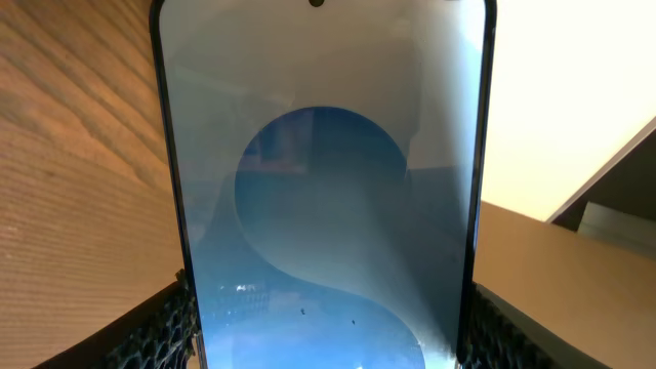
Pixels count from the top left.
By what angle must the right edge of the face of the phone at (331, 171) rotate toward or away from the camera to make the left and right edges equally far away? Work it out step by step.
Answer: Normal (right, down, forward): x=0.00, y=0.25, z=-0.97
Result: turn it toward the camera by 1°
